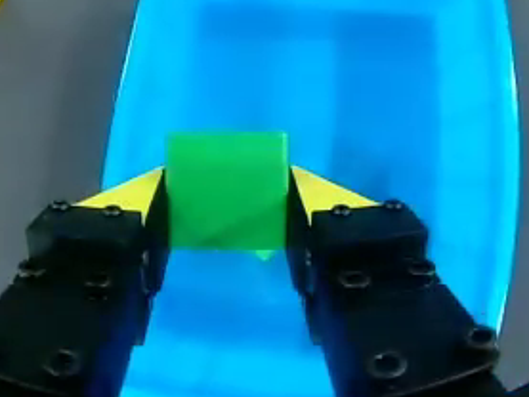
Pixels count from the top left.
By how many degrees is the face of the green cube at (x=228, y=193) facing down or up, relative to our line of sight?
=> 11° down
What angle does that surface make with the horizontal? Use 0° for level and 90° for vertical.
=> 11°
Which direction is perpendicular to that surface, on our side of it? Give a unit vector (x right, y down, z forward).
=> (0.01, 0.21, -0.98)
